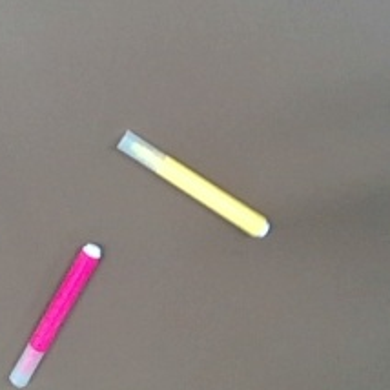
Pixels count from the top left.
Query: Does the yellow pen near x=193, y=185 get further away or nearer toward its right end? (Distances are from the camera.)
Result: further away
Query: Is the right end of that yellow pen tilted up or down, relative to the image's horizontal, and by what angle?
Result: 33 degrees down
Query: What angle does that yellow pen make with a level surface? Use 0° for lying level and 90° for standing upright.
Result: 0 degrees
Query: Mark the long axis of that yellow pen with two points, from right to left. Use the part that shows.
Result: x=268, y=232 and x=121, y=138
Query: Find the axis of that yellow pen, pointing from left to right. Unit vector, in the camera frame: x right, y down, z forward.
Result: x=0.82, y=0.53, z=0.23
